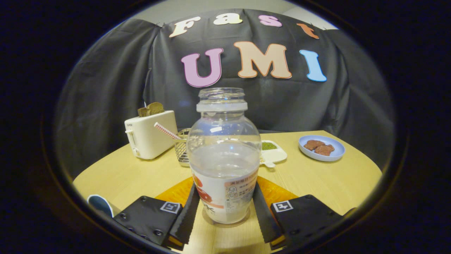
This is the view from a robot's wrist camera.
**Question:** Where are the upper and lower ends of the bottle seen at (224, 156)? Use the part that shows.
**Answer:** (221, 87) and (229, 223)

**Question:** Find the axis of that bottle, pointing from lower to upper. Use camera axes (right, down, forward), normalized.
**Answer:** (-0.04, -1.00, 0.00)

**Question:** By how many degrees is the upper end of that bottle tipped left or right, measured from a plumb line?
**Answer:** 7 deg right.

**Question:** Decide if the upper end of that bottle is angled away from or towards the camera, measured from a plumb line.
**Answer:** Away.

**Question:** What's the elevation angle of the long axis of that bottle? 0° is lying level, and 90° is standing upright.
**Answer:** 71 deg.

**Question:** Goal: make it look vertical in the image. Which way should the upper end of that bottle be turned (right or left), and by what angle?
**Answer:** Turn it 3 deg right.

